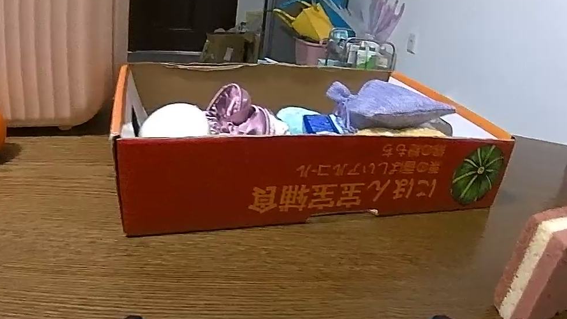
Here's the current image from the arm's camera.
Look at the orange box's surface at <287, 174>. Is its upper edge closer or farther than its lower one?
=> closer
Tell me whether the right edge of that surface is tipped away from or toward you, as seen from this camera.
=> away
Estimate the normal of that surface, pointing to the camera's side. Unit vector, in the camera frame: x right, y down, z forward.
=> x=0.30, y=0.45, z=-0.84
